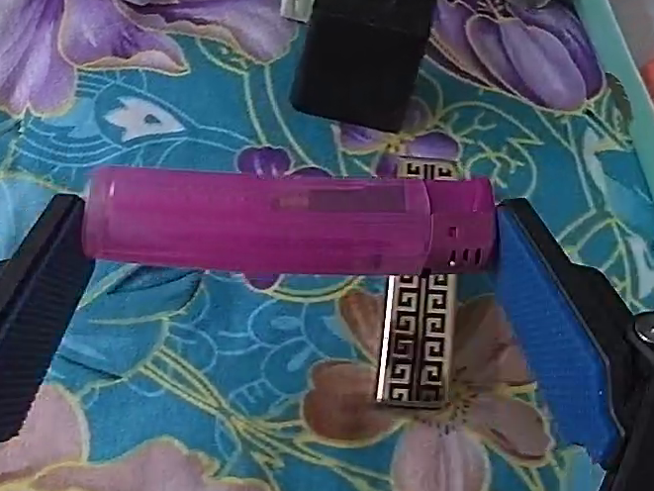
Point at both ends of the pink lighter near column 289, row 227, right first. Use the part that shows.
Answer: column 495, row 230 and column 84, row 210
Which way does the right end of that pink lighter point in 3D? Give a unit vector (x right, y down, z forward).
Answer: x=1.00, y=0.04, z=0.08
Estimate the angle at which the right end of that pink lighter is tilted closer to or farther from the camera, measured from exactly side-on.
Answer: 1° farther from the camera
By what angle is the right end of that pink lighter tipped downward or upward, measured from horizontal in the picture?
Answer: 3° downward
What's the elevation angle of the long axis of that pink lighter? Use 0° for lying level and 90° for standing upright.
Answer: 3°
